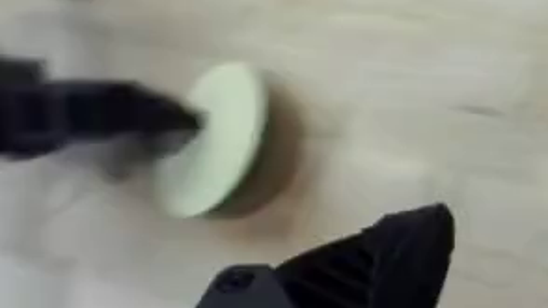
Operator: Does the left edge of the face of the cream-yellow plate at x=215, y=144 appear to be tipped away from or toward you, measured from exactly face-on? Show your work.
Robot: Normal (right, down, forward): [-0.73, -0.22, -0.65]
Result: away
